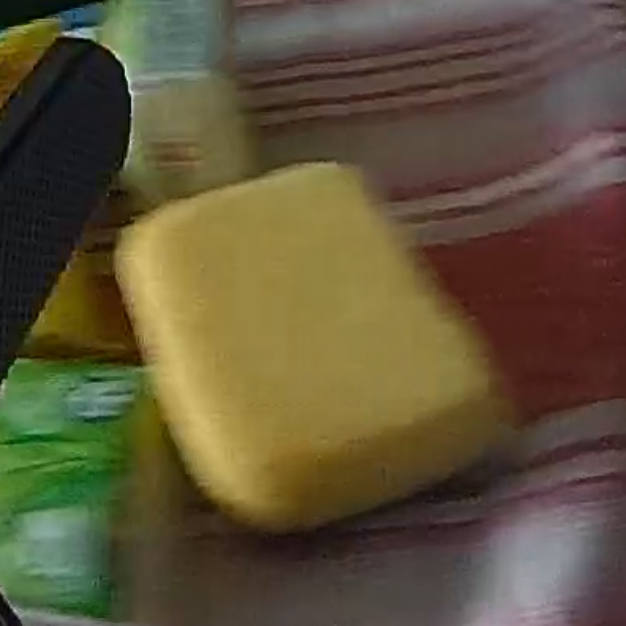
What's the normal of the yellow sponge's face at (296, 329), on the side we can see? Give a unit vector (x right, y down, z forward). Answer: (-0.16, -0.51, -0.85)
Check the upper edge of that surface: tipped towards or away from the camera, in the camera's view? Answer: Away
